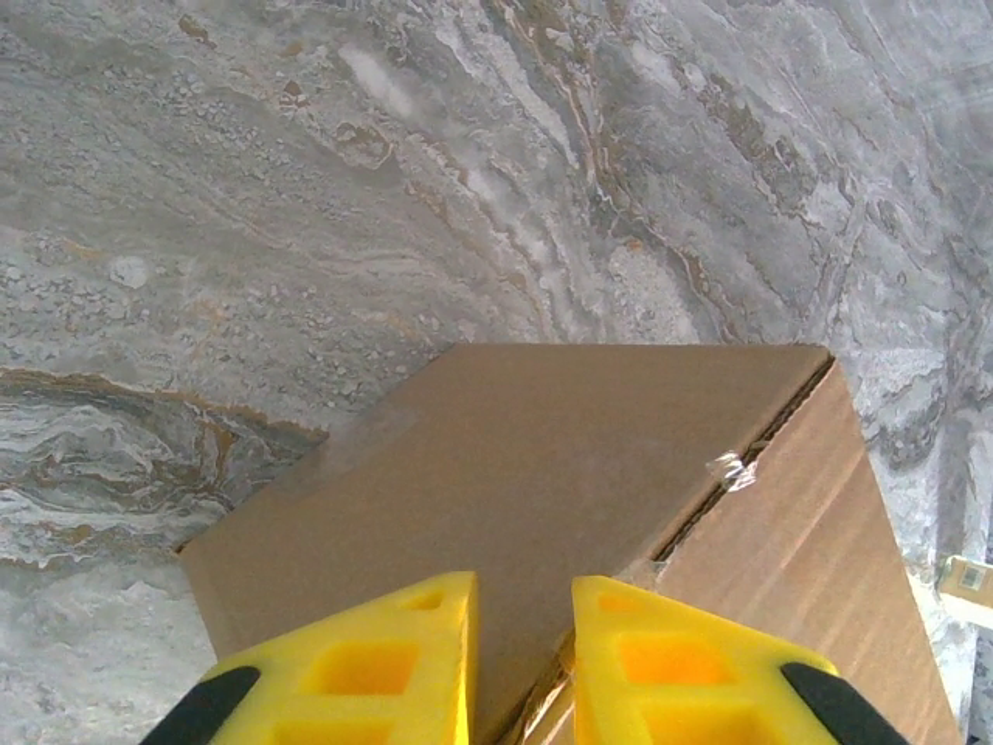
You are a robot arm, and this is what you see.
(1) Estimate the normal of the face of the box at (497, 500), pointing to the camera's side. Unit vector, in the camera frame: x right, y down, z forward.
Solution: [-0.47, -0.82, -0.33]
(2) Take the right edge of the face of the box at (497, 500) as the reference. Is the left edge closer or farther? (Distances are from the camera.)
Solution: farther
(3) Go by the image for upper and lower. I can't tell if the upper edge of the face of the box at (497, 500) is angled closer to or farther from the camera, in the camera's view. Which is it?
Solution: farther
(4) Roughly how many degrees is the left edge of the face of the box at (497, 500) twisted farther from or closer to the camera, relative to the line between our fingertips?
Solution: 27 degrees farther
